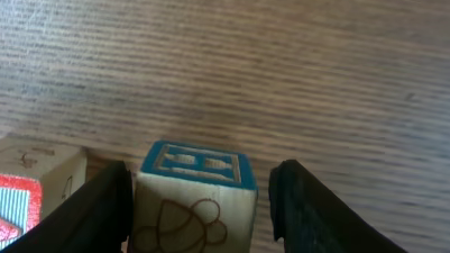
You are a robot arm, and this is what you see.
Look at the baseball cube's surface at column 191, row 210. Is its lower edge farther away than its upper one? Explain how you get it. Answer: Normal (right, down, forward): [0.02, 0.17, -0.99]
Result: Yes
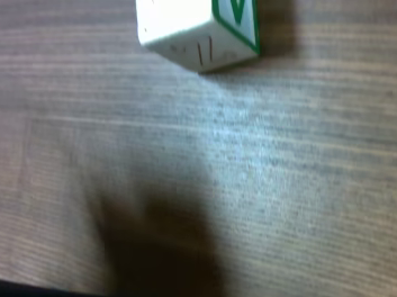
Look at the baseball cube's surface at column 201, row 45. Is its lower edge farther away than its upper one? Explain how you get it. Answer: Normal (right, down, forward): [0.06, 0.97, -0.24]
Result: Yes
